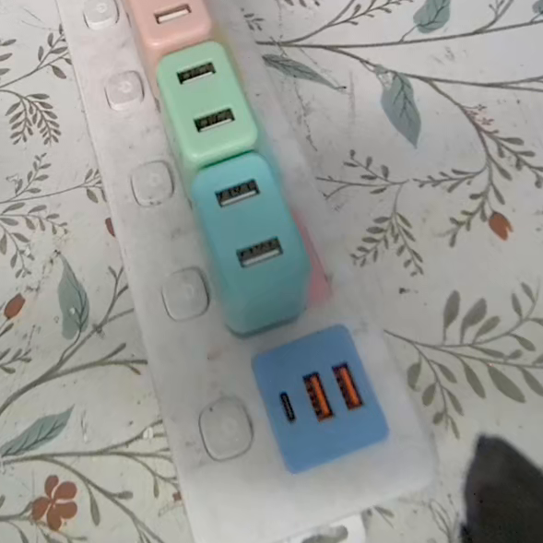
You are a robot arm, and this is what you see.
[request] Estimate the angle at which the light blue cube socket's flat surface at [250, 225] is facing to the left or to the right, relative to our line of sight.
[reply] 0 degrees
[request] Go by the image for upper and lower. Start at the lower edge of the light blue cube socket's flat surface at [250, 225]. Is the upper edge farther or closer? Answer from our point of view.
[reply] Farther
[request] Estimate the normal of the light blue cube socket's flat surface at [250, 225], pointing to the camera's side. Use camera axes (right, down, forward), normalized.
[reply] x=0.03, y=-0.29, z=-0.96
